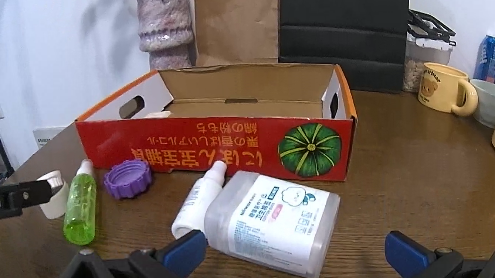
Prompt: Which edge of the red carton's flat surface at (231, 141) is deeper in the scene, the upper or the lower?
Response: the lower edge

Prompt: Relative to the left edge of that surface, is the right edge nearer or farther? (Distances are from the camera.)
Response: nearer

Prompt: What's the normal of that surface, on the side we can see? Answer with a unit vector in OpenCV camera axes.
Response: (-0.21, 0.51, -0.83)

